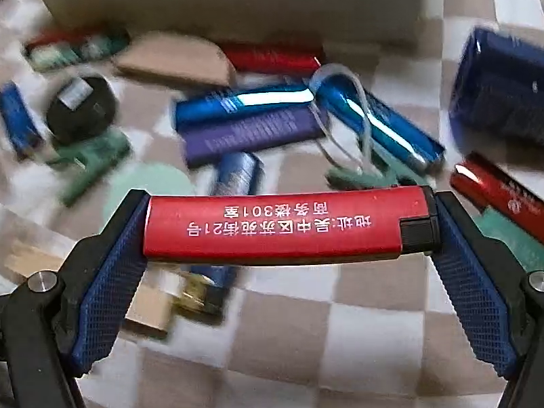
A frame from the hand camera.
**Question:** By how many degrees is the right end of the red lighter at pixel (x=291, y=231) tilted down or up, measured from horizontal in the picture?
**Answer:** 2 degrees up.

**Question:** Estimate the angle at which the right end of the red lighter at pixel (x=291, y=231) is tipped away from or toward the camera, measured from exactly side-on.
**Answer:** 2 degrees toward the camera.

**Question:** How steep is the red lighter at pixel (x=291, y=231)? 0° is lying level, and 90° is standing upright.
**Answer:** 3 degrees.

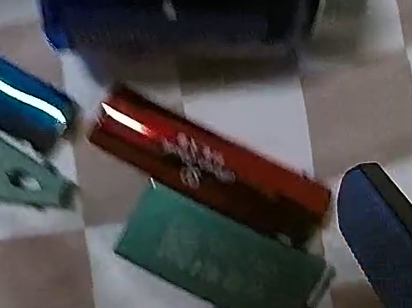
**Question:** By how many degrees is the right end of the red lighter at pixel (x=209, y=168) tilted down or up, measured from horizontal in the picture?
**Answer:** 27 degrees down.

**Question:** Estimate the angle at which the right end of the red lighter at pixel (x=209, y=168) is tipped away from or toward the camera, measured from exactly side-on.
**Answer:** 2 degrees away from the camera.

